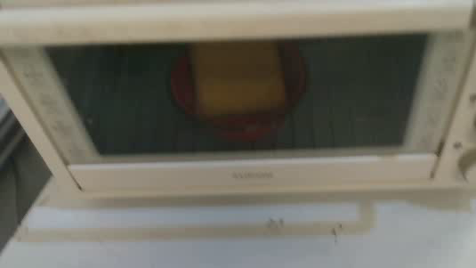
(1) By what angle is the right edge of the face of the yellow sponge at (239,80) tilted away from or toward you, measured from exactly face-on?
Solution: 5 degrees toward me
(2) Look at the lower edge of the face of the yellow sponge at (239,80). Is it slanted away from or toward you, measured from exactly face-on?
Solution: away from me
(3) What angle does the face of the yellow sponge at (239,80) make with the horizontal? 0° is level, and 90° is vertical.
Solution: 89 degrees
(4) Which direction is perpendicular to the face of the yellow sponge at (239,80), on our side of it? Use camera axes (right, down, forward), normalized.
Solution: [-0.06, 0.74, -0.67]
